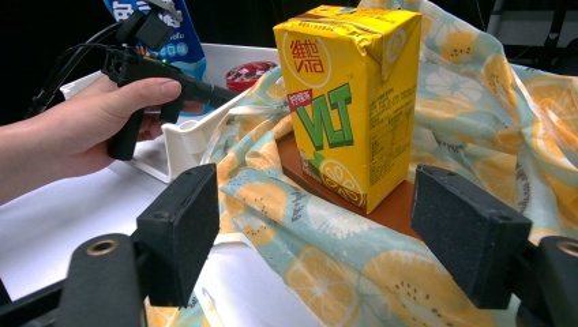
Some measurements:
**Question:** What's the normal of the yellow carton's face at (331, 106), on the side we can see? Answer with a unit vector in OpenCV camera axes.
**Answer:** x=-0.77, y=0.48, z=-0.42

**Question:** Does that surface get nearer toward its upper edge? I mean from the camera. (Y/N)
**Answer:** Y

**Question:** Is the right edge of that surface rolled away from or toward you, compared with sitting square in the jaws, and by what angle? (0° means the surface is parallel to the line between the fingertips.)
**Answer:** Toward by 50 degrees

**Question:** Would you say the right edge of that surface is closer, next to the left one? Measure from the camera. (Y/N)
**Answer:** Y

